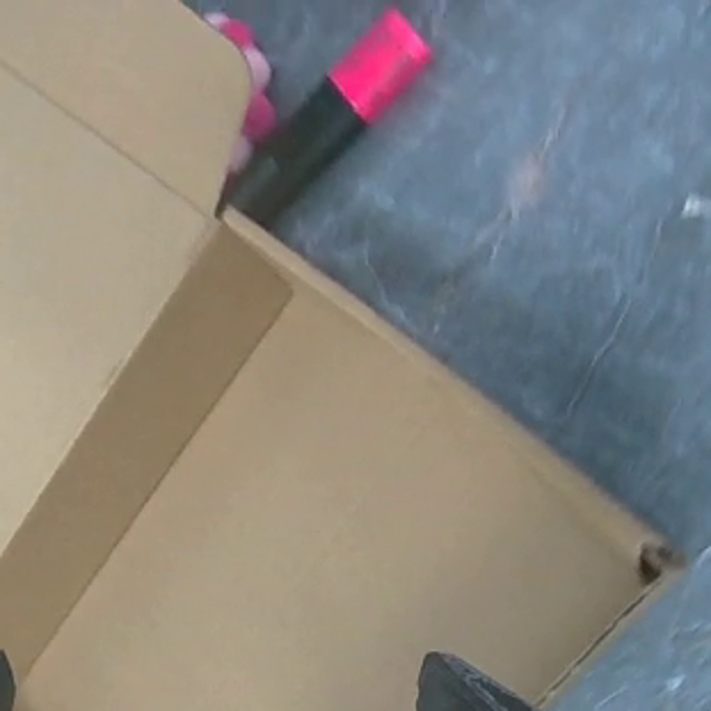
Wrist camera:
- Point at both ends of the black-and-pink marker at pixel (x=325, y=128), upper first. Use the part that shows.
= (x=418, y=33) and (x=239, y=215)
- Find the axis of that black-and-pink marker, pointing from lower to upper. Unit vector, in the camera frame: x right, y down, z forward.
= [0.75, -0.62, -0.24]
